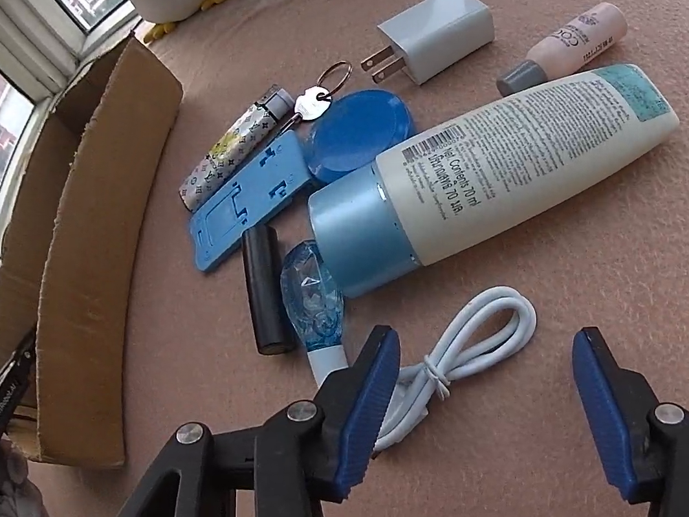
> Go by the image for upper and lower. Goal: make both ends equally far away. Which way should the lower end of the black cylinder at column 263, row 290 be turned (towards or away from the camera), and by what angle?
turn it 25 degrees away from the camera
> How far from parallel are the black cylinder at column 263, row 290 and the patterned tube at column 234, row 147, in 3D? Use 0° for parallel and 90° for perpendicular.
63 degrees
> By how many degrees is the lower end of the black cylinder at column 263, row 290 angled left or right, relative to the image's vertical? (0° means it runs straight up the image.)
8 degrees right
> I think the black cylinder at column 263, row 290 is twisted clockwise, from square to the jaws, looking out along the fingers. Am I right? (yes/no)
no
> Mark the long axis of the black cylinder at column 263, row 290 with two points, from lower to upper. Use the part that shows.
column 275, row 354 and column 256, row 224
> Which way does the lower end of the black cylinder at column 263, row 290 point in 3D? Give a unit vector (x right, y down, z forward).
x=0.21, y=0.87, z=-0.45
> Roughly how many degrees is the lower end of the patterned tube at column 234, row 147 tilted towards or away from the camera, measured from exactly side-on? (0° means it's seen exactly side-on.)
5 degrees away
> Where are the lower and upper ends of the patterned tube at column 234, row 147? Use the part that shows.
column 184, row 207 and column 287, row 92
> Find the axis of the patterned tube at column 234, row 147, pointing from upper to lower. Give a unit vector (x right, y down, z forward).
x=-0.67, y=0.73, z=0.10
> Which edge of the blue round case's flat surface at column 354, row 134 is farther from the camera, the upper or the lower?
upper
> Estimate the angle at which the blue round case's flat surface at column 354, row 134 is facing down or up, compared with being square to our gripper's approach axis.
37 degrees up
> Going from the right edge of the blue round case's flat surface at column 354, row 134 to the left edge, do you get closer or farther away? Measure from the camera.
farther away
